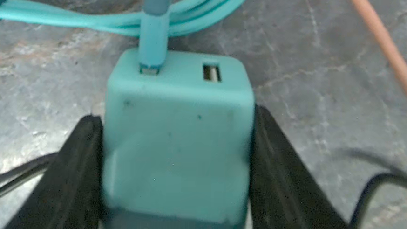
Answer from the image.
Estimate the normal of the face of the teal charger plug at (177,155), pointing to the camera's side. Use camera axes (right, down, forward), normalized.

[0.06, 0.39, -0.92]

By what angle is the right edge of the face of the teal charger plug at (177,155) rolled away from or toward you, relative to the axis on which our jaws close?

toward me by 2 degrees

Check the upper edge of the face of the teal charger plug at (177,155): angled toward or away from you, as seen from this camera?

toward me

